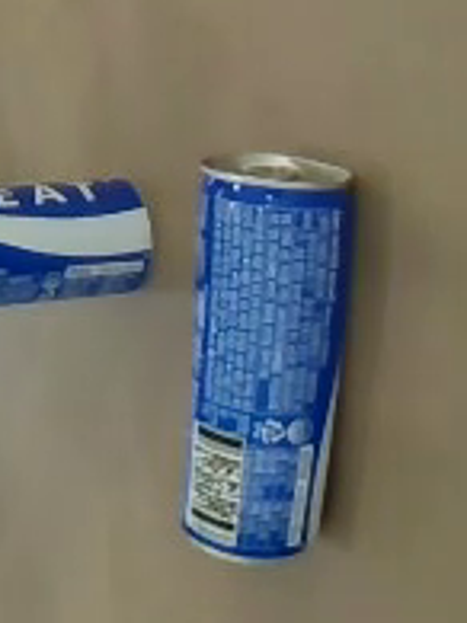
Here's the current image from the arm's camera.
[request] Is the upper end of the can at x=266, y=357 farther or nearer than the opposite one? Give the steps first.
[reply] Ends: upper x=283, y=154; lower x=240, y=559
Axis, lower to upper (right, down, forward): [0.10, -0.96, -0.26]
Result: nearer
